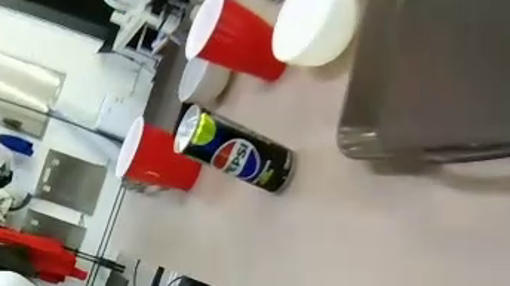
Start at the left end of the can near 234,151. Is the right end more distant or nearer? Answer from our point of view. more distant
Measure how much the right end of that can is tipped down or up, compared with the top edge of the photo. 24 degrees down
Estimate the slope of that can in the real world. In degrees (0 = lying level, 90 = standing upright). 88 degrees
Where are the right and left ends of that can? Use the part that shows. 290,177 and 178,126
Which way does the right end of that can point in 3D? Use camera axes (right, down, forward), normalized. [0.83, 0.38, 0.42]
